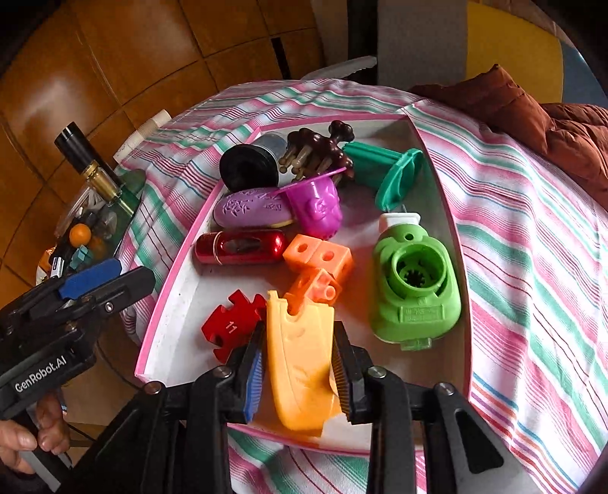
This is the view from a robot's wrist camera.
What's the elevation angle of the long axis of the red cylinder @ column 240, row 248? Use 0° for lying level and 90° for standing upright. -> 5°
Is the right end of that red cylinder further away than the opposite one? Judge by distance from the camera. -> no
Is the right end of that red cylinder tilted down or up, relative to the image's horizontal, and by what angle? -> up by 2°
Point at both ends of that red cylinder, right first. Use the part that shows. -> column 287, row 247 and column 193, row 249
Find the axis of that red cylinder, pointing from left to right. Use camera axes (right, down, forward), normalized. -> [0.99, -0.01, -0.15]
